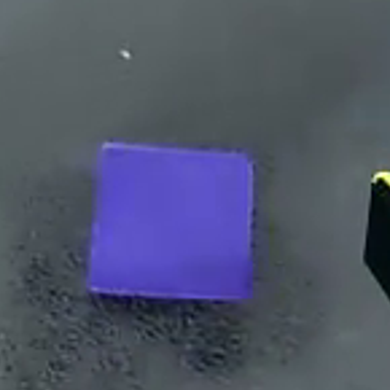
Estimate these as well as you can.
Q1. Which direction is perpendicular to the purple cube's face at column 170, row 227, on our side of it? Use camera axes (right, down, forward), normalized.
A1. x=0.13, y=-0.13, z=-0.98

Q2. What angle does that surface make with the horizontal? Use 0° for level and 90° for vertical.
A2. 3°

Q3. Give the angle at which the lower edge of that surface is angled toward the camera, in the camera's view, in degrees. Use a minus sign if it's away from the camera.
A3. 4

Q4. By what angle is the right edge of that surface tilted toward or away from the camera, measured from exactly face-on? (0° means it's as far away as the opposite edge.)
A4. 5° away

